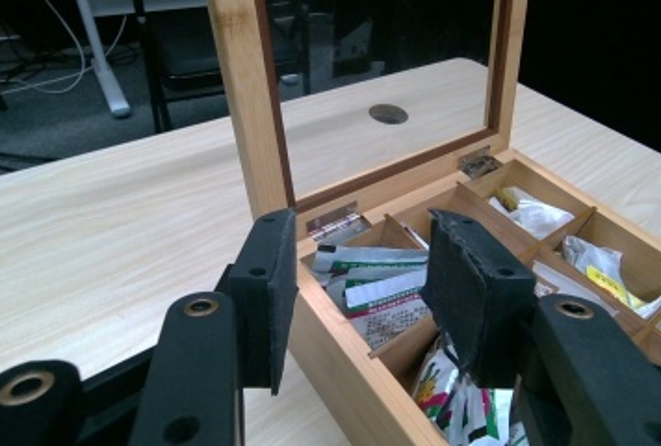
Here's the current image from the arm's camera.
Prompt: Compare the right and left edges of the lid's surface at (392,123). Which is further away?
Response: The right edge.

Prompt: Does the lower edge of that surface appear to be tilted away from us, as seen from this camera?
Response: Yep.

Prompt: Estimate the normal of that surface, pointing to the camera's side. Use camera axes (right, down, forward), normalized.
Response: (0.57, 0.34, -0.75)

